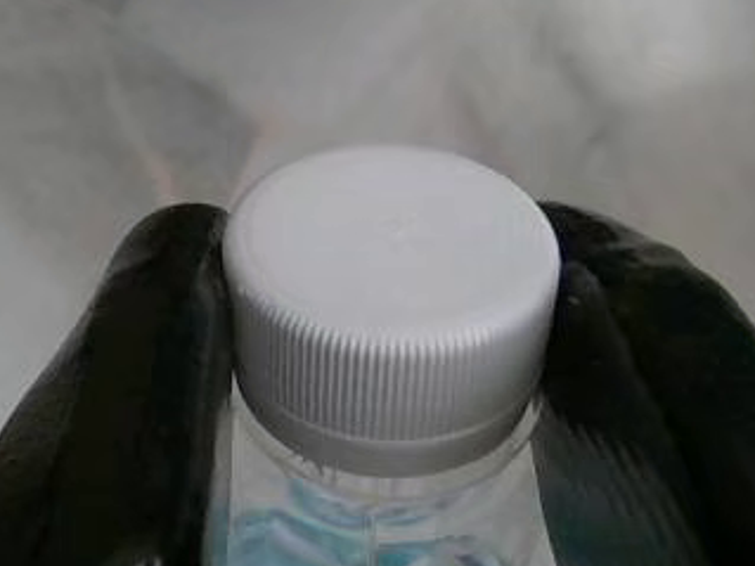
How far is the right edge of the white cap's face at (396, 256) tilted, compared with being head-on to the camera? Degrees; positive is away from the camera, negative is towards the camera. 8
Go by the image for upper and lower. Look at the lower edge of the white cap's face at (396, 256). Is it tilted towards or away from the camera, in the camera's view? Towards the camera
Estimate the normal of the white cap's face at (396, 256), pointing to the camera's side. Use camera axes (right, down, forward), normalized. [0.07, -0.77, -0.64]
